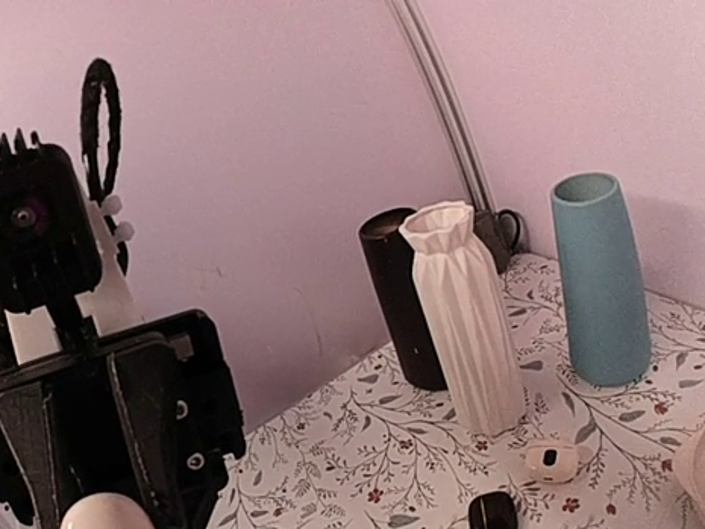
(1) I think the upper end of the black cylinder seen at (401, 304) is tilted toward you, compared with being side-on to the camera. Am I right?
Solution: yes
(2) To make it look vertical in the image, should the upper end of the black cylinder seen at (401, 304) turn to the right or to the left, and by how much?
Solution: turn it 17° to the right
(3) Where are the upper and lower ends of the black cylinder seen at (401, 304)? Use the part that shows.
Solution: (372, 215) and (426, 393)
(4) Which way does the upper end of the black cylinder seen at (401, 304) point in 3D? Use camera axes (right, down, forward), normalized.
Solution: (-0.31, -0.88, -0.36)
